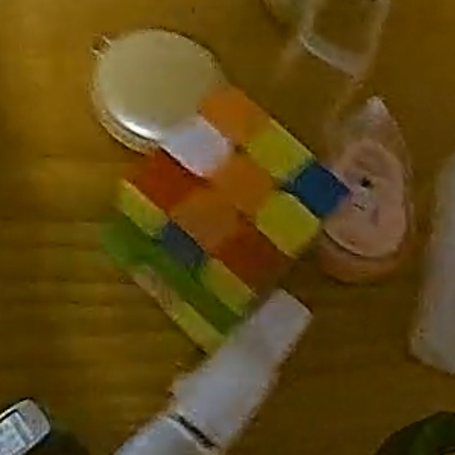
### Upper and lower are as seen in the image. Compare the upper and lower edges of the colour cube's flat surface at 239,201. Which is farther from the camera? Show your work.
Normal (right, down, forward): [0.28, -0.43, -0.86]
Result: the upper edge

